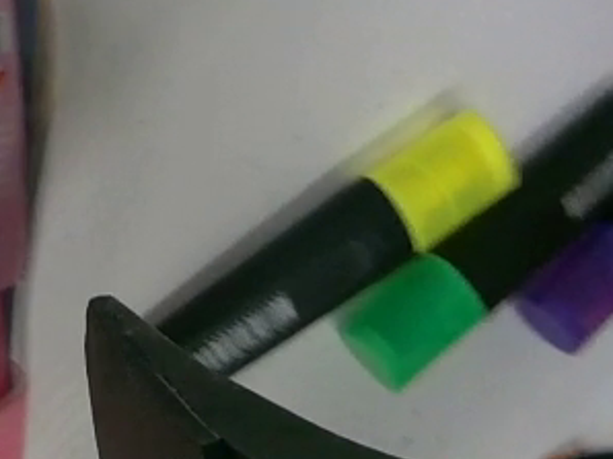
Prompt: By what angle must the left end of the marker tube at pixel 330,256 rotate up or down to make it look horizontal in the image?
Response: Turn it 35 deg up.

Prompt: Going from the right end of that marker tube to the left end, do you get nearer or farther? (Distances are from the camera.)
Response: Nearer.

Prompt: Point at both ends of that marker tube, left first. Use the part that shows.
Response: 181,359 and 500,137

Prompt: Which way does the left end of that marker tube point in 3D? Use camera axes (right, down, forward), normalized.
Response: (-0.76, 0.57, -0.29)

